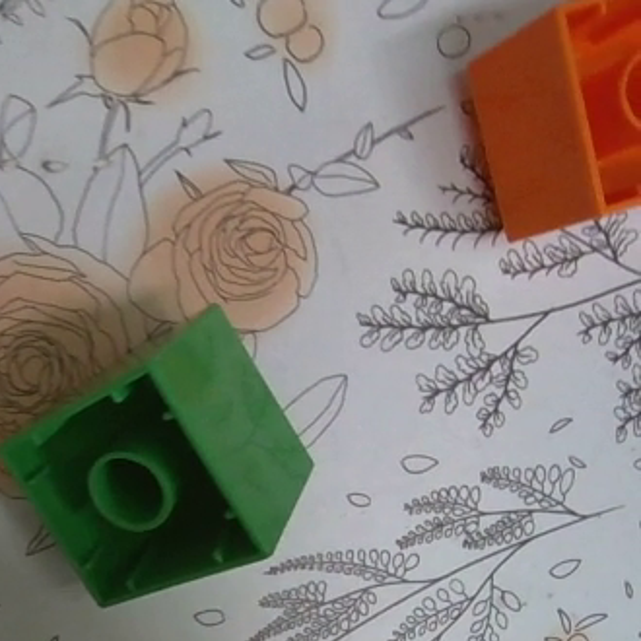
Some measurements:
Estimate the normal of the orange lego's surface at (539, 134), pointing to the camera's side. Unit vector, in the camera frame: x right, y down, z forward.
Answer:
[-0.84, 0.25, -0.48]
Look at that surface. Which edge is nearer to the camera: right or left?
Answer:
Right
